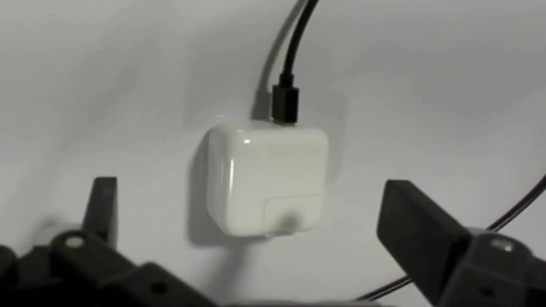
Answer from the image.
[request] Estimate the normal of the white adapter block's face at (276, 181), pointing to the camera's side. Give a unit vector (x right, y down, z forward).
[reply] (0.43, 0.21, -0.88)
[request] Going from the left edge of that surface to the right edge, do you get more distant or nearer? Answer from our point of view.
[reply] more distant
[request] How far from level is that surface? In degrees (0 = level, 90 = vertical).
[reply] 3 degrees
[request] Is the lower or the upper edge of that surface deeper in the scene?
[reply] lower
